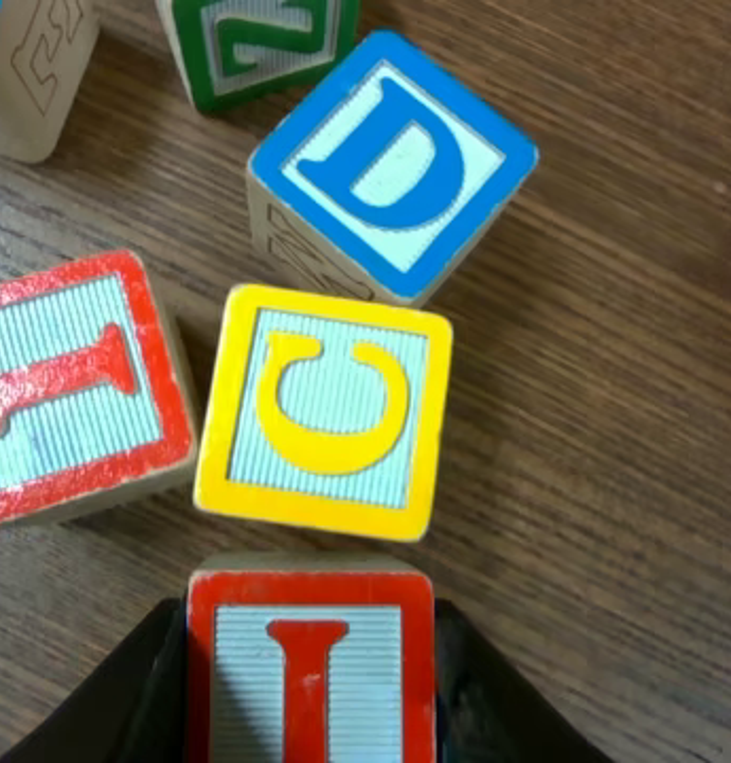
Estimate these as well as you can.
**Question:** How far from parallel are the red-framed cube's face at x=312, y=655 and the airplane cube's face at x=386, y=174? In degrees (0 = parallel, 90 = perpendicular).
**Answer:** 2°.

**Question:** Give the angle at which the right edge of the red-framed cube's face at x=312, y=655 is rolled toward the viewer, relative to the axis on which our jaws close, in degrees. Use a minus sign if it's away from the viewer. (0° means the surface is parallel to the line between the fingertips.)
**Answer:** -1

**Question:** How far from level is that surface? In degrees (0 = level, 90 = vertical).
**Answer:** 2°.

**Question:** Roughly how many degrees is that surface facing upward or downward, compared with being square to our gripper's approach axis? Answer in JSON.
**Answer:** {"direction": "up", "degrees": 33}

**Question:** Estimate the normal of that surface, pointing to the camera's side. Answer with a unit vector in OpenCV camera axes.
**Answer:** (0.09, -0.15, -0.98)

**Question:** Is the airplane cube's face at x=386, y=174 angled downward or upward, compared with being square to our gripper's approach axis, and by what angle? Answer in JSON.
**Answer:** {"direction": "up", "degrees": 33}

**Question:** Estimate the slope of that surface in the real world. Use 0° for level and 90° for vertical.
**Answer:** 1°.

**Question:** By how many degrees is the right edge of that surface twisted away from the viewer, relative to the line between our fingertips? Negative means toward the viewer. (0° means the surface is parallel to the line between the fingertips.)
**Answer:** 3

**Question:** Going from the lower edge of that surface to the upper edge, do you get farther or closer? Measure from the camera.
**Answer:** Farther.

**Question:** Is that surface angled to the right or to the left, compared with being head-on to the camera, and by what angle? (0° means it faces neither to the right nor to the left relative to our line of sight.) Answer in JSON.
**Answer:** {"direction": "right", "degrees": 9}

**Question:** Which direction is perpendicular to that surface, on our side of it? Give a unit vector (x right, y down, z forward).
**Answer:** (0.13, -0.15, -0.98)

